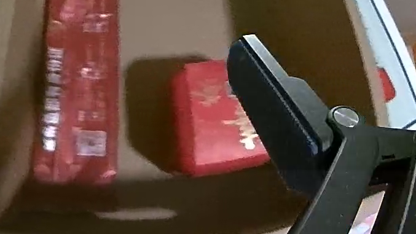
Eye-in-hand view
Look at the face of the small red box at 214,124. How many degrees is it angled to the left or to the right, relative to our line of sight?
To the right by 15°.
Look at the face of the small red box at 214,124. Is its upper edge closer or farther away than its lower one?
Farther away.
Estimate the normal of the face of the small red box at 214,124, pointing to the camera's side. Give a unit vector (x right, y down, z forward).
x=0.24, y=-0.22, z=-0.94
